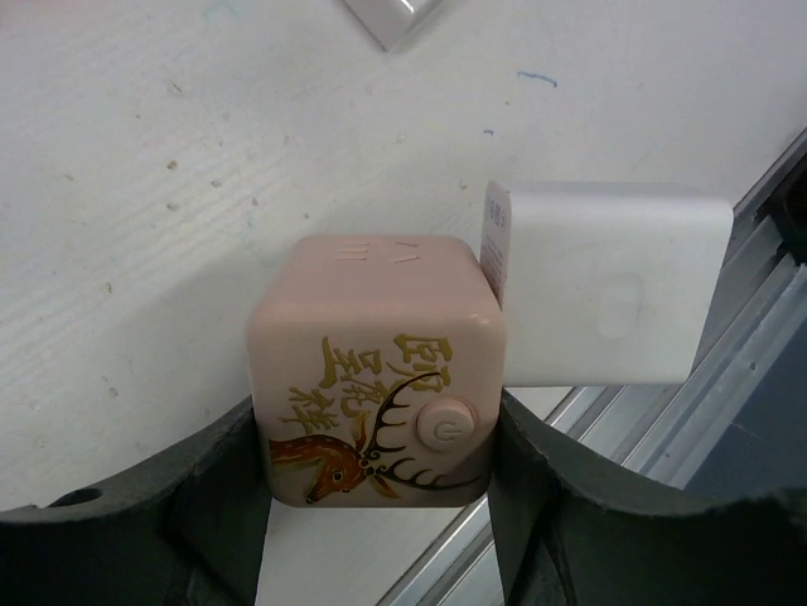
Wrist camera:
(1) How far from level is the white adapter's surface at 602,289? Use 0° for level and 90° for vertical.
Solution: 33 degrees.
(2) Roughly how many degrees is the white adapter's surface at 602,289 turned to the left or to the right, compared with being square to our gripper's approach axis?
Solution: Right by 2 degrees.
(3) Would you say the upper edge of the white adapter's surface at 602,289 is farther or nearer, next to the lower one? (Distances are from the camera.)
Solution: Nearer.
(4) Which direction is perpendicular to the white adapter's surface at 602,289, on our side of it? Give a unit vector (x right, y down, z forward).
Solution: [0.03, 0.38, -0.92]
